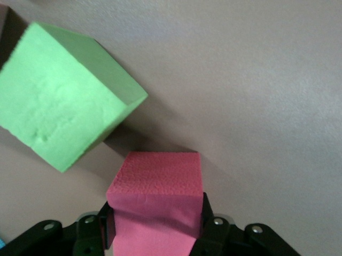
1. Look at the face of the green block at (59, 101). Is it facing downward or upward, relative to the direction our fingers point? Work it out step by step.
Normal (right, down, forward): [-0.06, 0.31, -0.95]
Fingers: [0.01, -0.08, 1.00]
Result: down
